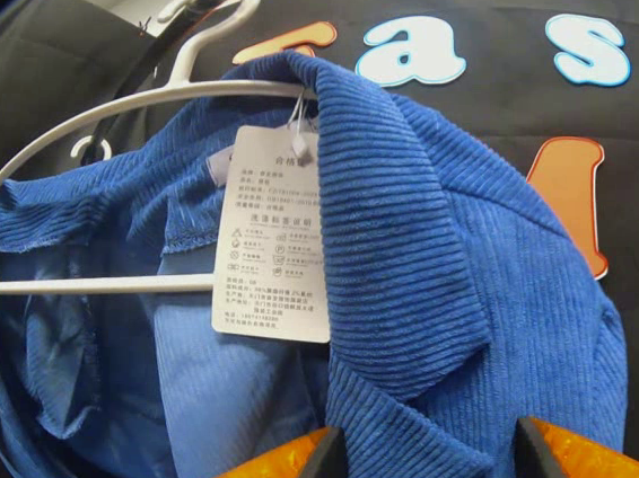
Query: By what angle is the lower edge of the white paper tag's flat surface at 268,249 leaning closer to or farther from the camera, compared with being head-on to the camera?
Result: 2° closer
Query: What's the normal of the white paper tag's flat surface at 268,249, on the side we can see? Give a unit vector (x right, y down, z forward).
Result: (-0.04, -0.06, -1.00)
